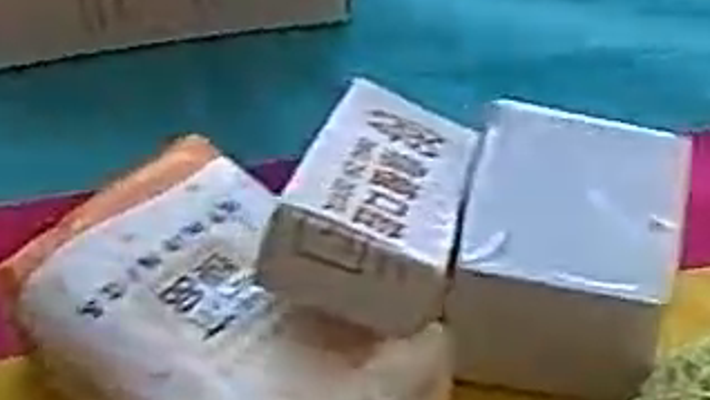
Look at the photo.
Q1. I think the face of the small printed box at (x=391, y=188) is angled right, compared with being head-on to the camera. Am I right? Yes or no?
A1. Yes.

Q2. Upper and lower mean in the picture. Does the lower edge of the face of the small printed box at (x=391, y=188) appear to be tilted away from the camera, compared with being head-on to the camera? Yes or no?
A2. No.

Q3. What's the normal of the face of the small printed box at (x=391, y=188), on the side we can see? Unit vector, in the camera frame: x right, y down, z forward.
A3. [0.35, -0.86, -0.38]

